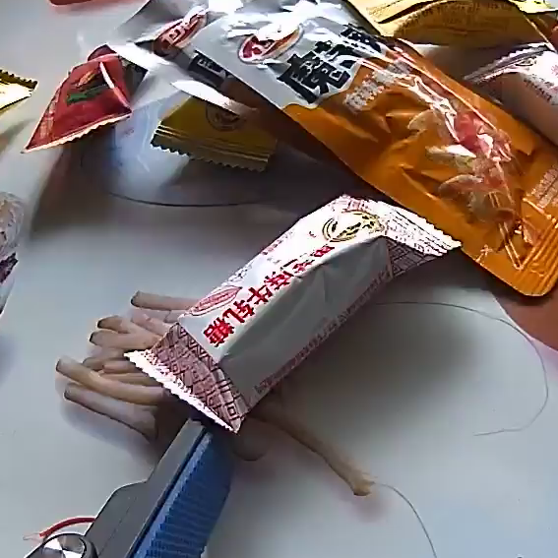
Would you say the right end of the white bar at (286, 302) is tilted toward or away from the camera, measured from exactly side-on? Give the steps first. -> Ends: right (410, 199); left (165, 408)
Axis, left to right (right, down, forward): (0.75, -0.62, 0.24)
Result: Away from the camera
